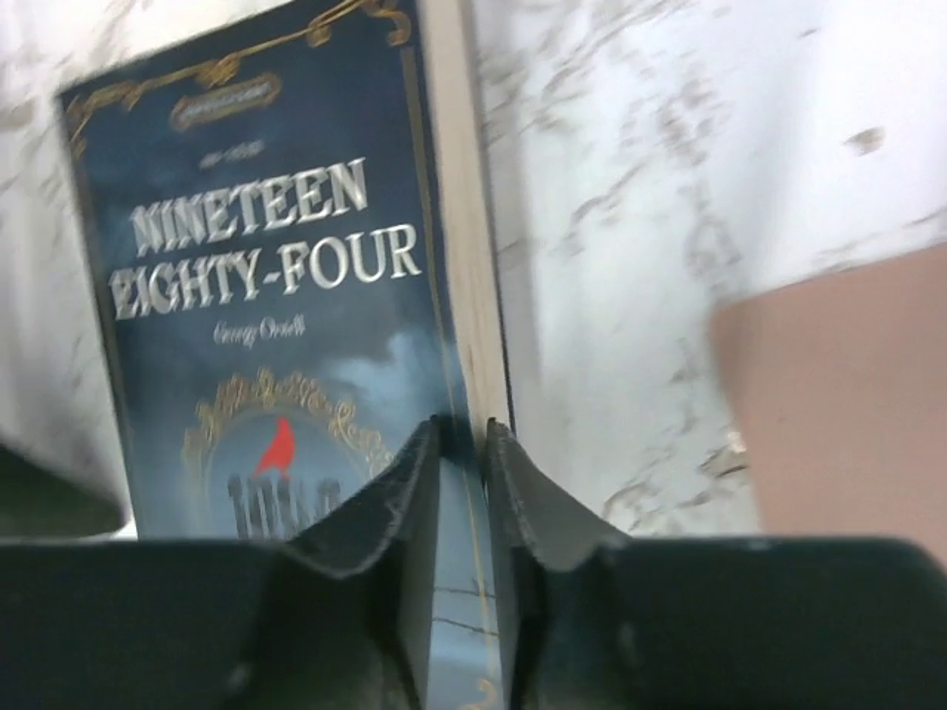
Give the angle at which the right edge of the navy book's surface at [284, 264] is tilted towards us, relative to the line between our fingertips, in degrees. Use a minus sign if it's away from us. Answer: 22
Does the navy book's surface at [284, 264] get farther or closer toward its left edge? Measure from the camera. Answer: farther
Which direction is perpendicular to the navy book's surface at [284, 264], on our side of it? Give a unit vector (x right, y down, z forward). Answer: [-0.36, 0.15, -0.92]
